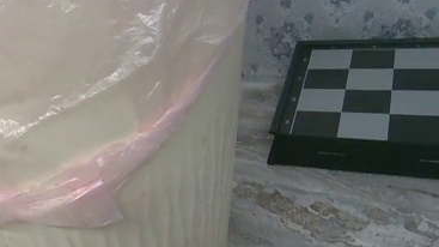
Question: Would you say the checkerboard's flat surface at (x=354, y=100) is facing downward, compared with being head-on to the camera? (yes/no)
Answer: No.

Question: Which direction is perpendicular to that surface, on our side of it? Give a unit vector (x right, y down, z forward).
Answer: (-0.05, -0.81, -0.59)

